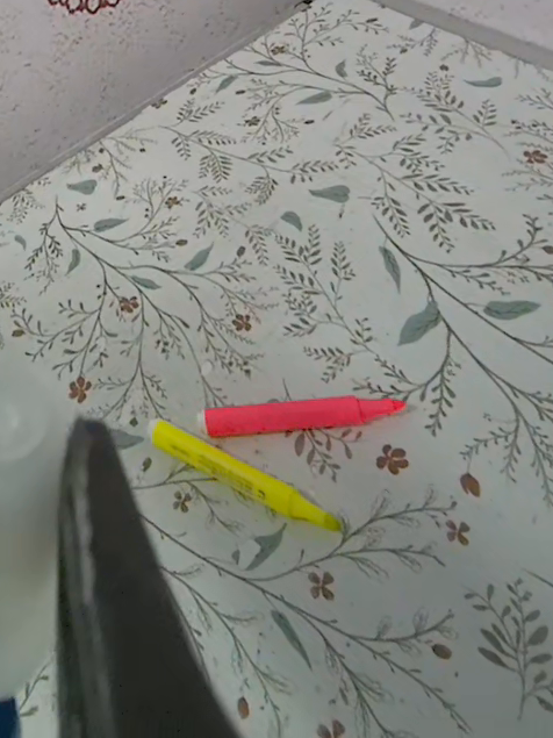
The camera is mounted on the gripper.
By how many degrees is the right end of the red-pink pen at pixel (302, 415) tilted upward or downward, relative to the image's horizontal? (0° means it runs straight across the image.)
5° up
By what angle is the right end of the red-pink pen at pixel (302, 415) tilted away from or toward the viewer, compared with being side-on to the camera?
3° toward
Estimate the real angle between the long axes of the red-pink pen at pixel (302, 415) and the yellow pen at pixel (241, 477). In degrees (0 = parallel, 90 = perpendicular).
31°
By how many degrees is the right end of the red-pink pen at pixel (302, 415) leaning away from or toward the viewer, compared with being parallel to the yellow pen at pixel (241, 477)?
15° away
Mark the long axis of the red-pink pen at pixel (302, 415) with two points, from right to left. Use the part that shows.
(406, 406) and (204, 423)
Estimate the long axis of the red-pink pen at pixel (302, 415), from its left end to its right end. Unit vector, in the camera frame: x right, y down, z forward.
[0.99, -0.15, -0.07]
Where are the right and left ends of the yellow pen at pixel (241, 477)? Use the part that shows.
(341, 530) and (151, 429)
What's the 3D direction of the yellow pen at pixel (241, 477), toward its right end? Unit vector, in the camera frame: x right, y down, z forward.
[0.89, 0.29, -0.35]
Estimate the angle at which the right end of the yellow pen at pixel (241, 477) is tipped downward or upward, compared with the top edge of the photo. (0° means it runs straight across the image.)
28° down
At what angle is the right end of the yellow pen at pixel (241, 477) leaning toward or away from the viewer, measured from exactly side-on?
21° toward
